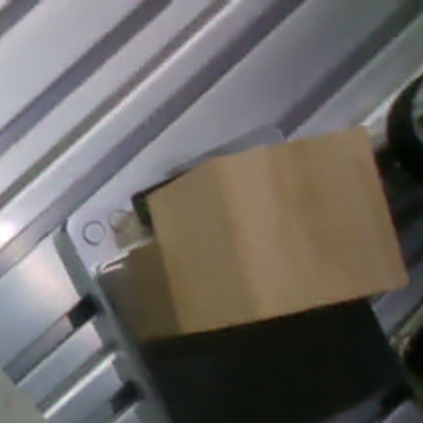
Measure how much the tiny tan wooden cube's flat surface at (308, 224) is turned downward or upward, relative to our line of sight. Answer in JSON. {"direction": "up", "degrees": 12}
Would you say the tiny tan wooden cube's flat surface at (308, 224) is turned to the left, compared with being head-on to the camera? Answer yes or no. No.
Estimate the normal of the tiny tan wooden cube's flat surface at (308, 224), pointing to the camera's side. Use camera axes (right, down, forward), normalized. [0.43, -0.20, -0.88]
